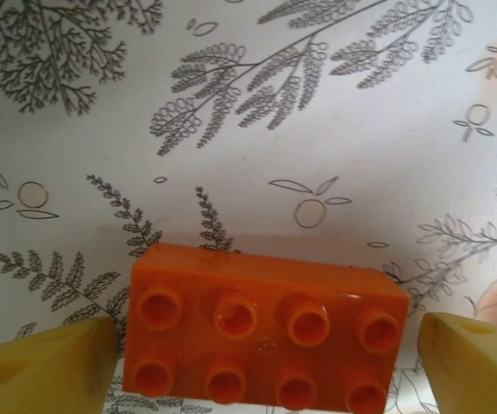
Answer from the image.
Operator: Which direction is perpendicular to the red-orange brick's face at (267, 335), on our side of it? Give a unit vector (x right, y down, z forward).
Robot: (-0.02, 0.14, -0.99)
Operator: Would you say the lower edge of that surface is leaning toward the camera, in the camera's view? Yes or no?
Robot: no
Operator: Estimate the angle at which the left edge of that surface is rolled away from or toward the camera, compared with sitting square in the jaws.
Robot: toward the camera by 1 deg
